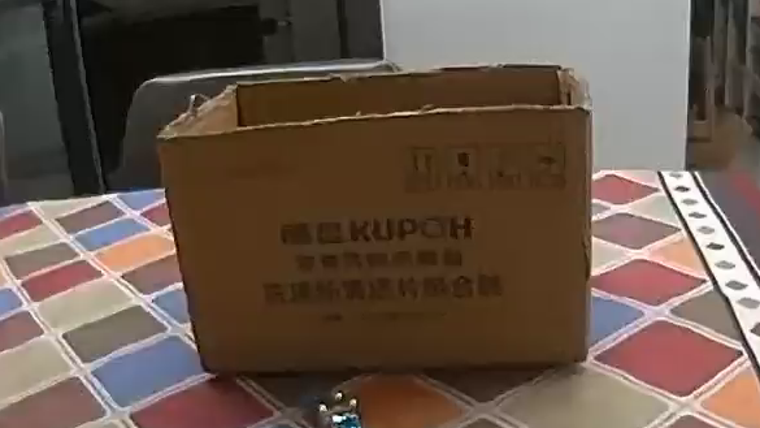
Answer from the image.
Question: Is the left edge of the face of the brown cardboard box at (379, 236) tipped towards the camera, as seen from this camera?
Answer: no

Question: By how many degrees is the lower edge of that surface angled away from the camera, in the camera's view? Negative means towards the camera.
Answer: 22

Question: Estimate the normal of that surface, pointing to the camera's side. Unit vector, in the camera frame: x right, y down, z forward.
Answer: x=-0.14, y=0.35, z=-0.93

